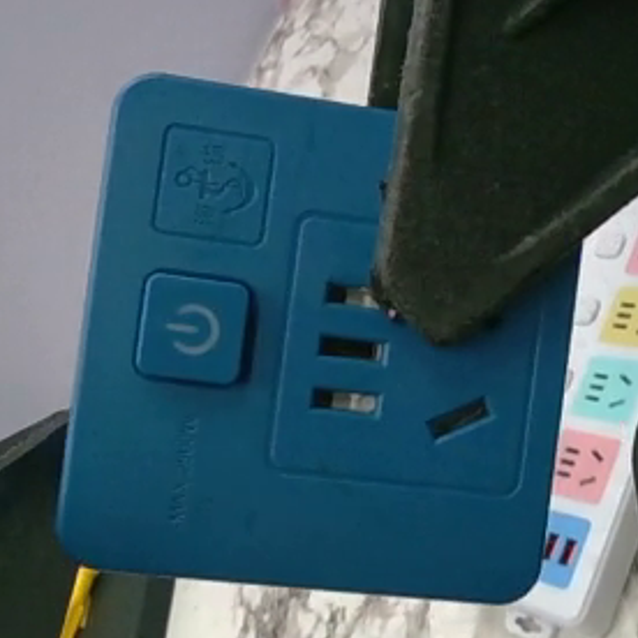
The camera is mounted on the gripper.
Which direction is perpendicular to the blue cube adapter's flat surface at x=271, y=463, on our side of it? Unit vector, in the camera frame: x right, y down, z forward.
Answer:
(0.04, 0.03, -1.00)
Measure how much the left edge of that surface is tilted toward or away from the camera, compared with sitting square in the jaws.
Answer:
Toward by 8°.
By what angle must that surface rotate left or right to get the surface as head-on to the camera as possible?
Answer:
0°.
